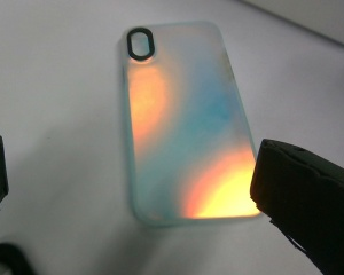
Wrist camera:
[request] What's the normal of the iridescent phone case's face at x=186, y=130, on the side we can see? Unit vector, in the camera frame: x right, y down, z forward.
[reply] (0.17, -0.41, -0.89)
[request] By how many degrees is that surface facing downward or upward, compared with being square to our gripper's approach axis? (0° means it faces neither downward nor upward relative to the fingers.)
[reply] 42° upward
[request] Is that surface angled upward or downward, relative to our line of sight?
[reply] upward
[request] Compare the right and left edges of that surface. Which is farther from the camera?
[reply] the right edge
